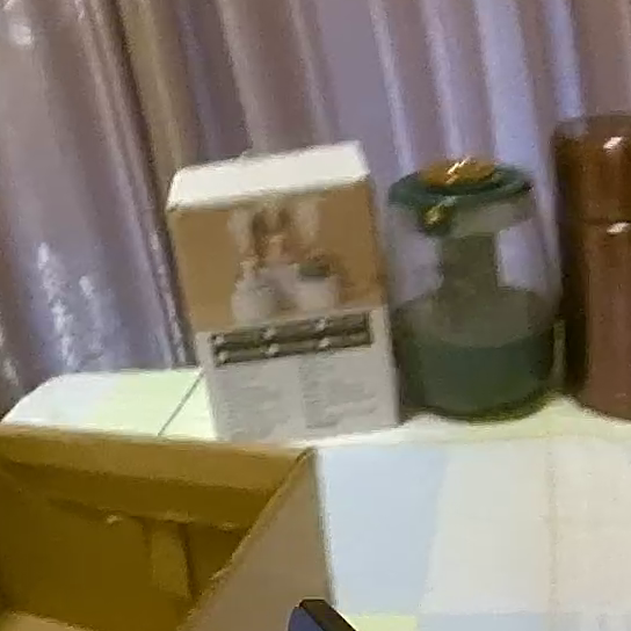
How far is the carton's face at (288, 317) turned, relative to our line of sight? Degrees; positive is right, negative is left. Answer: 1
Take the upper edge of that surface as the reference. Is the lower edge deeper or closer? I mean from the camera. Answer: Deeper
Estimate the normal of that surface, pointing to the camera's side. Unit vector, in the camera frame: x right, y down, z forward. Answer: (0.04, 0.35, -0.93)
